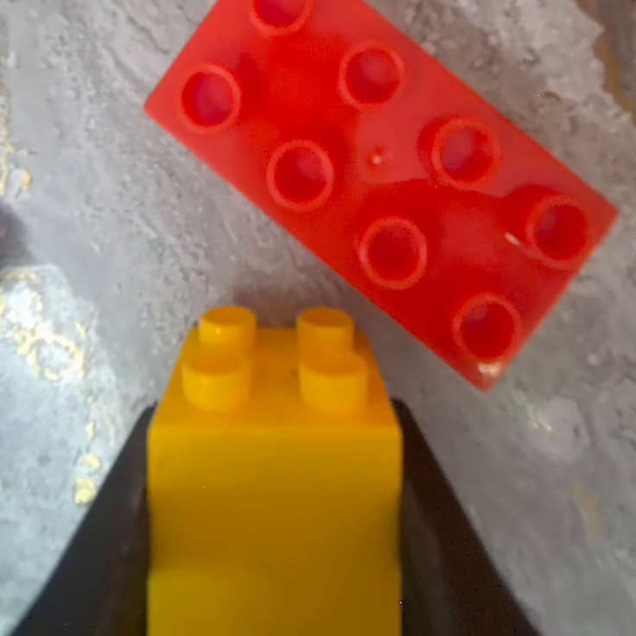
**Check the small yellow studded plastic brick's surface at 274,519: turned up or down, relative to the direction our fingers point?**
up

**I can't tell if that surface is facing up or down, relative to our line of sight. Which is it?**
down

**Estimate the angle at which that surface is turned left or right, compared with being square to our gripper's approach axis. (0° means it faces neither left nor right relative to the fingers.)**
2° left

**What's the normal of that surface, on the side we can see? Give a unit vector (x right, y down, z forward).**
x=0.05, y=0.31, z=-0.95

